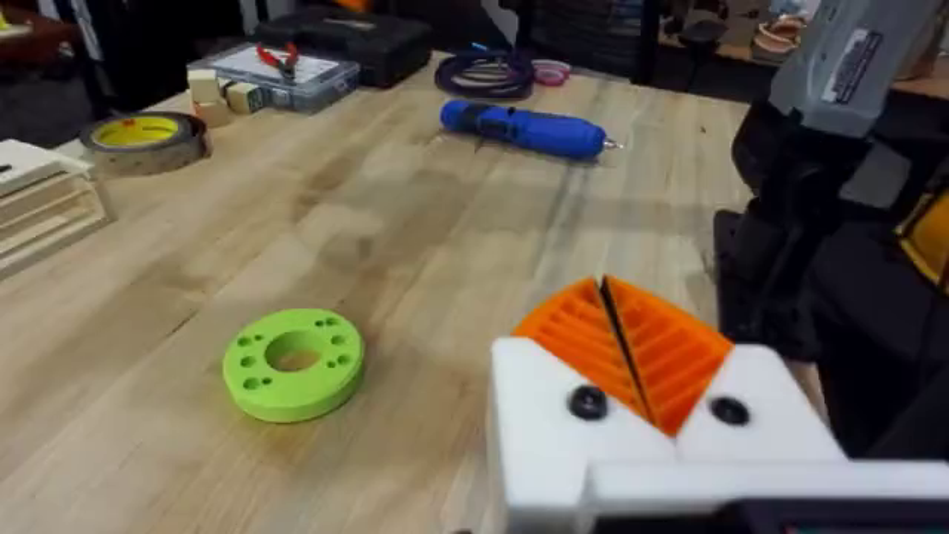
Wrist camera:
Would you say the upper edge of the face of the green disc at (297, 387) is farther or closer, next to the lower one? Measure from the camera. farther
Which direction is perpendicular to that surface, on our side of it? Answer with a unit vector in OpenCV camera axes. (0.08, -0.79, -0.61)
